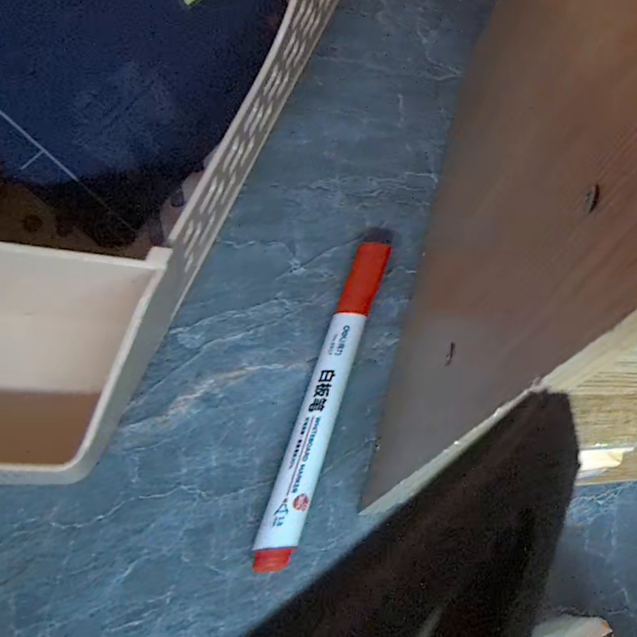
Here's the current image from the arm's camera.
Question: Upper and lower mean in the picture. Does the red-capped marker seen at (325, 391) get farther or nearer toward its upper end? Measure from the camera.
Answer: farther

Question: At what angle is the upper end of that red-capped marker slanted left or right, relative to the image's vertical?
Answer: right by 18 degrees

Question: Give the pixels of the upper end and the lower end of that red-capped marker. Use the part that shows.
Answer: (374, 240) and (267, 572)

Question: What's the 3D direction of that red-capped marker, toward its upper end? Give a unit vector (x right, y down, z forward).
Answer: x=0.19, y=-0.95, z=0.25

